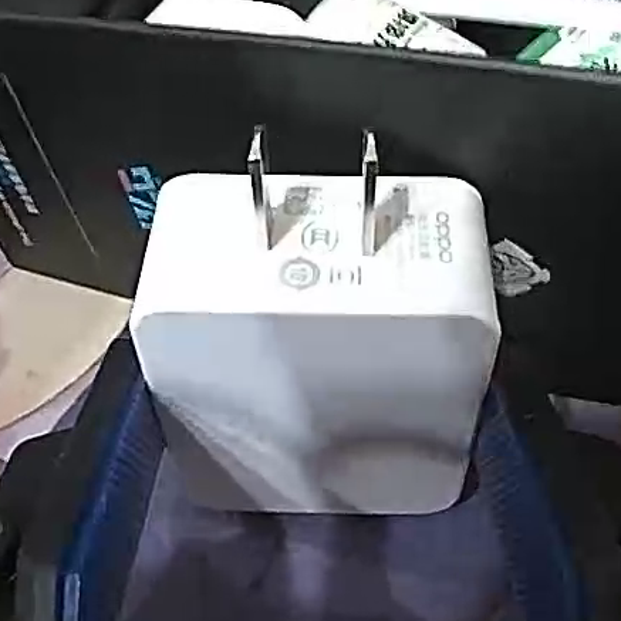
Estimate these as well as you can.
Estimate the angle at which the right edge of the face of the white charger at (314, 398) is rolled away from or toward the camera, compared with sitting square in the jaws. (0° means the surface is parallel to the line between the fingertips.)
3 degrees toward

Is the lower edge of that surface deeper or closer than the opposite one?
deeper

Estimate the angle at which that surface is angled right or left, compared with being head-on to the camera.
6 degrees left

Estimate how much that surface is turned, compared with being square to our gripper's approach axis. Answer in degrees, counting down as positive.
25

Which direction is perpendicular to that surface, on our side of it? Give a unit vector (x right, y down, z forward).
(-0.06, 0.76, -0.64)

